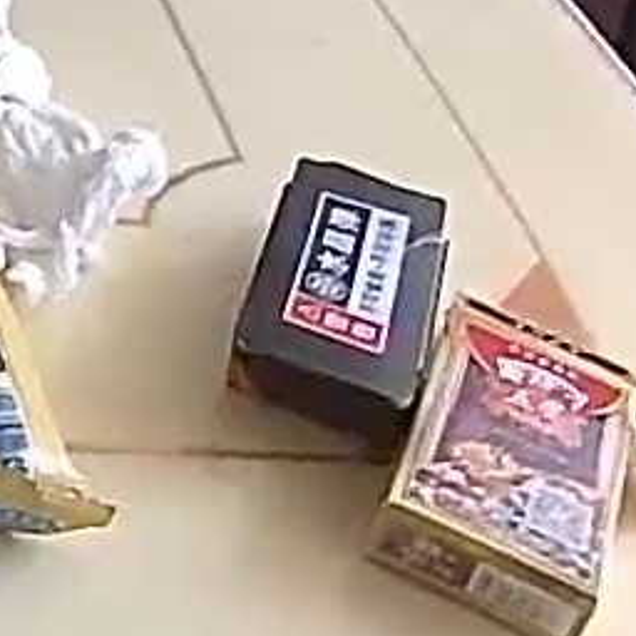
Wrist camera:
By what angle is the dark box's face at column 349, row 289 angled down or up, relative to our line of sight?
56° up.
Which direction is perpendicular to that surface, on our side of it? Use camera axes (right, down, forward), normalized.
(0.25, -0.79, -0.57)
